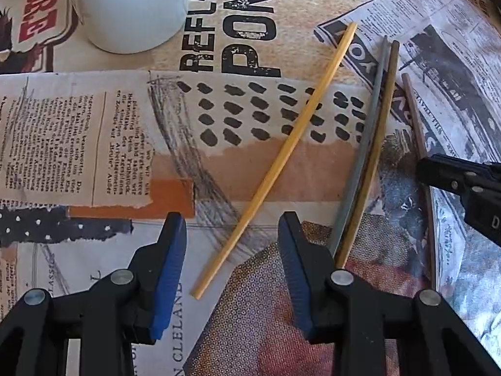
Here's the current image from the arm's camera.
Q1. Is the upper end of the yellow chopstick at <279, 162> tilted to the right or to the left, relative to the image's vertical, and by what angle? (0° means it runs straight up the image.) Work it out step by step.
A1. Ends: upper <355, 22>; lower <195, 298>
Result: 30° right.

